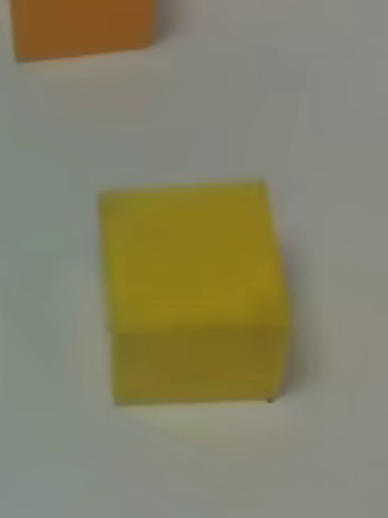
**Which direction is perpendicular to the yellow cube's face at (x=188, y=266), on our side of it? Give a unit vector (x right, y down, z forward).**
(0.03, -0.56, -0.83)

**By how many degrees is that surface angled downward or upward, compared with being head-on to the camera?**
34° up

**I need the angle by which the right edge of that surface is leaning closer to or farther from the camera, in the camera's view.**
2° farther

